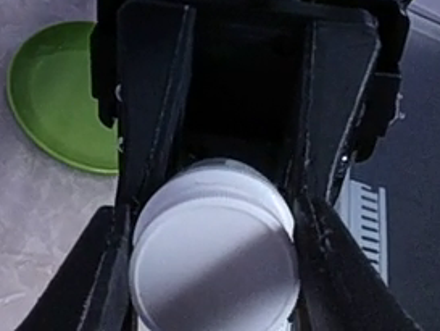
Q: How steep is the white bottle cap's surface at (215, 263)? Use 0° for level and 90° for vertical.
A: 38°.
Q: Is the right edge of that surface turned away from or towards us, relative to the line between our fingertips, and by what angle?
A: Away from us by 3°.
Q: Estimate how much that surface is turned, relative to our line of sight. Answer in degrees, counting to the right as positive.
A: 4
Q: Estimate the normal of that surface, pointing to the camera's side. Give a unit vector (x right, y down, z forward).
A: [0.07, 0.03, -1.00]
